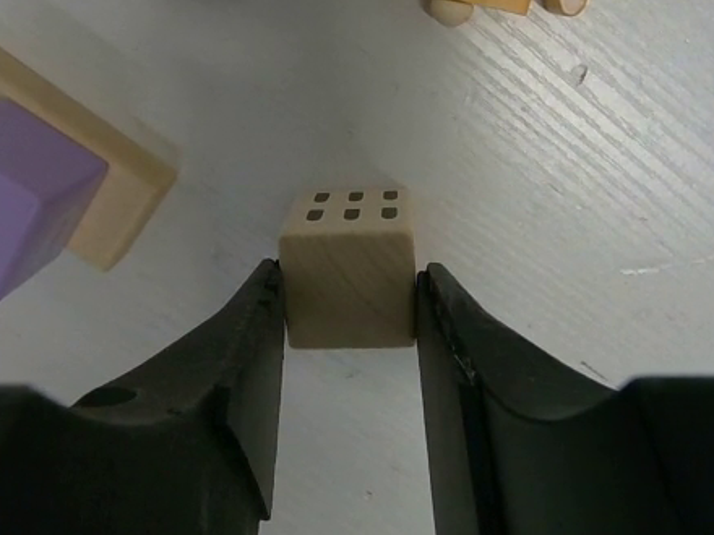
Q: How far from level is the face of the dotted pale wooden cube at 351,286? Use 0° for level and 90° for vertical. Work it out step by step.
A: Normal (right, down, forward): (-0.08, 0.41, -0.91)
Up: (-0.07, 0.41, -0.91)
Result: 1°
